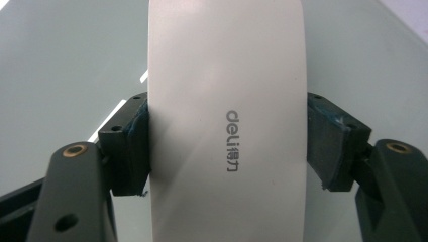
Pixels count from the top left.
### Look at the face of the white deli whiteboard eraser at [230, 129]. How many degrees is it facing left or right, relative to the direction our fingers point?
Right by 3 degrees

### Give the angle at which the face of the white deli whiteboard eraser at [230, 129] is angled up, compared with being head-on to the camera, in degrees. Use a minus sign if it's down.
-6

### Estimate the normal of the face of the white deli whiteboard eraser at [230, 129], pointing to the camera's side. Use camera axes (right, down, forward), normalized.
(0.05, 0.06, -1.00)

